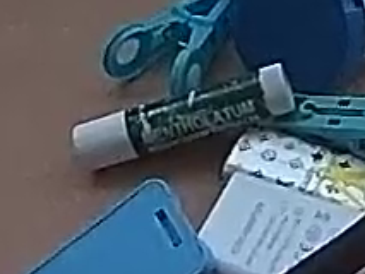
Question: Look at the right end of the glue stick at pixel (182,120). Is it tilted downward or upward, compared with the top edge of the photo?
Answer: upward

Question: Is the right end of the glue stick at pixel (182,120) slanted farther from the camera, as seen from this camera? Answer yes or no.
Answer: no

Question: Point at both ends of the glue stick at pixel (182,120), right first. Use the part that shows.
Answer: (292,91) and (72,148)

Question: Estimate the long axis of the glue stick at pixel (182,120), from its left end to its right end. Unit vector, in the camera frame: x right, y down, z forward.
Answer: (0.95, -0.25, -0.19)

